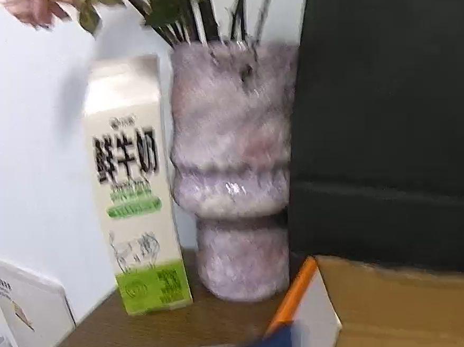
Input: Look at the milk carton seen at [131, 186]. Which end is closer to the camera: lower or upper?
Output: The upper end
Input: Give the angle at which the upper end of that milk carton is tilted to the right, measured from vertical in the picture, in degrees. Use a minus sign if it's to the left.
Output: -8
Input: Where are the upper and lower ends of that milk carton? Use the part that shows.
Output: [122, 57] and [159, 313]
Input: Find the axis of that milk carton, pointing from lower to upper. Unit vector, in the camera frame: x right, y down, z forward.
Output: x=-0.09, y=-0.97, z=-0.24
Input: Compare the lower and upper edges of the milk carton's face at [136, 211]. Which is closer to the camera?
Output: The upper edge
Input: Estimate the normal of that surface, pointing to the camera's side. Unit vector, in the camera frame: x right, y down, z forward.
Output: x=0.18, y=0.25, z=-0.95
